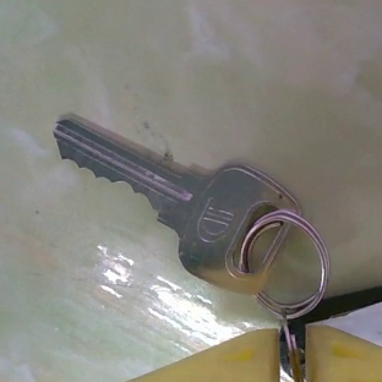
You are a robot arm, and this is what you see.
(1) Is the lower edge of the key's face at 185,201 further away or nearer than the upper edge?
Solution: Further away.
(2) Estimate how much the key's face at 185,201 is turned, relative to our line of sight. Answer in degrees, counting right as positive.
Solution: -18
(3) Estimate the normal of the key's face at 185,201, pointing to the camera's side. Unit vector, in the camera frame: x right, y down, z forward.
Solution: x=-0.29, y=0.28, z=-0.92
